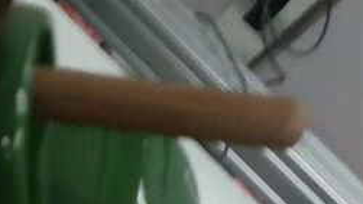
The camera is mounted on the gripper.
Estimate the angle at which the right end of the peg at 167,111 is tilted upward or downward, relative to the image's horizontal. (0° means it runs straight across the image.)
6° downward.
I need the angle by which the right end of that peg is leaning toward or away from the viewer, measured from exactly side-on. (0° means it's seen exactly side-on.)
7° toward the viewer.
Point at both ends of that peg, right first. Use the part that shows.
308,127 and 33,96
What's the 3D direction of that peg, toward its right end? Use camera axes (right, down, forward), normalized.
x=0.99, y=0.12, z=-0.11
